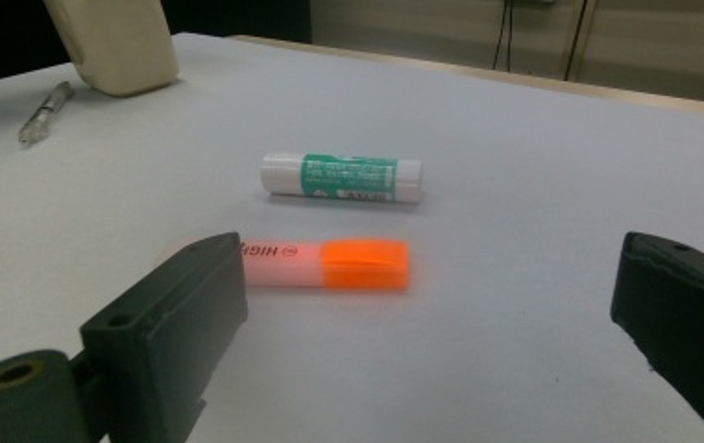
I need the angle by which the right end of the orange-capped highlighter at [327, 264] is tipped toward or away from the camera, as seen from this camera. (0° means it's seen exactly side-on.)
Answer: toward by 11 degrees
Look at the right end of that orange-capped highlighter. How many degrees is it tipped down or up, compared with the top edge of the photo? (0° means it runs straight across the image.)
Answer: 0 degrees
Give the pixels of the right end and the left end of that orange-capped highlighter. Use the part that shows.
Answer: [407, 264] and [242, 265]
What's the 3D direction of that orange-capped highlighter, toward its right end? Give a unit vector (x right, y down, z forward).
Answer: (0.99, -0.01, -0.12)
